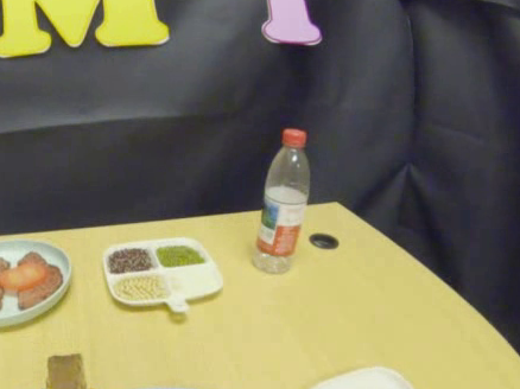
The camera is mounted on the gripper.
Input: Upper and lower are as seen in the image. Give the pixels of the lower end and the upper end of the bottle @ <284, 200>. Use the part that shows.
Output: <271, 273> and <291, 128>
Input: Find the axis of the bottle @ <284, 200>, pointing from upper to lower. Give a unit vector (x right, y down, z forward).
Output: x=-0.11, y=0.96, z=0.25
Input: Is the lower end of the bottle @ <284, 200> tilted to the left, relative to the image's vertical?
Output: yes
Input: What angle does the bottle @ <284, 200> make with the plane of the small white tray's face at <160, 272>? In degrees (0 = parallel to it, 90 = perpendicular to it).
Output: 82 deg
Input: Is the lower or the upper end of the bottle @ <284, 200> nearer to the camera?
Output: upper
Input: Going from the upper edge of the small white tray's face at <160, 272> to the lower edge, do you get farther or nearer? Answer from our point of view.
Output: nearer
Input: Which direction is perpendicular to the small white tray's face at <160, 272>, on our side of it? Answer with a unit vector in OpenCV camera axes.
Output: x=0.12, y=-0.92, z=-0.37
